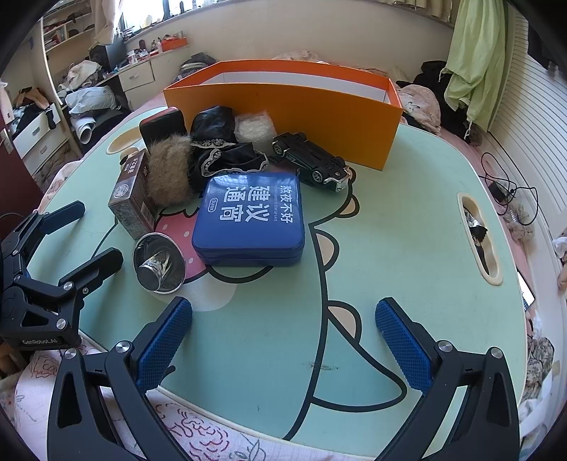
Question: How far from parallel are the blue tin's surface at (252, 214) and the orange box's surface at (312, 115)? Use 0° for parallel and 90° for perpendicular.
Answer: 89°

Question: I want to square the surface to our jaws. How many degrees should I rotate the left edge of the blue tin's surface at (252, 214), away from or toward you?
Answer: turn it 1° toward me

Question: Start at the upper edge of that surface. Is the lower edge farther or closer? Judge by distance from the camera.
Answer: closer

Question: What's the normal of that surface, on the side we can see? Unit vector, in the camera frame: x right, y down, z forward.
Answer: x=-0.01, y=-0.57, z=-0.82

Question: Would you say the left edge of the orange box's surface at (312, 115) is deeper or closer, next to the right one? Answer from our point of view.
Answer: deeper

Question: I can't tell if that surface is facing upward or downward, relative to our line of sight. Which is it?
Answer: down

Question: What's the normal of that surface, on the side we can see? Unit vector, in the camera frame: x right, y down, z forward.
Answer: x=-0.29, y=0.80, z=-0.53

